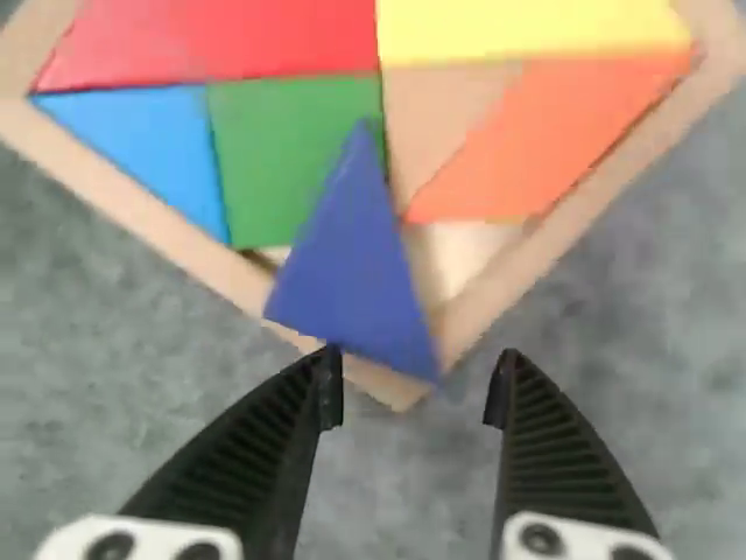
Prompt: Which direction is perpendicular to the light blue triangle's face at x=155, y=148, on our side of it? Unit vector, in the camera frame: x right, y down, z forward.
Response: [0.10, 0.34, -0.93]

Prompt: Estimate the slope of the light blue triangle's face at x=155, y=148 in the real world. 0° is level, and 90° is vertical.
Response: 1°

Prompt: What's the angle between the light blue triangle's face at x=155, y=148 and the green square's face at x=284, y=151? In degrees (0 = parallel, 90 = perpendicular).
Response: 2°

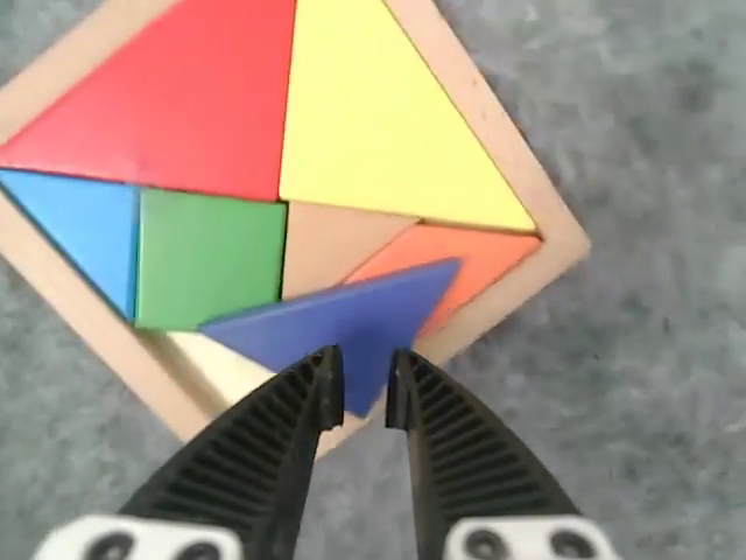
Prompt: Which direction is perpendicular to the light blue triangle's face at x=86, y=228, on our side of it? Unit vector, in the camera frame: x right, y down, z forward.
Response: [0.09, 0.20, -0.97]

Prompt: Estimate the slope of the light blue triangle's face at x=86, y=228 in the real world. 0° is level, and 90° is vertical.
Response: 2°

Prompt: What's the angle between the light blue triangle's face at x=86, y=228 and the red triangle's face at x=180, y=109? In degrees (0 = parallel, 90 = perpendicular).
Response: 2°

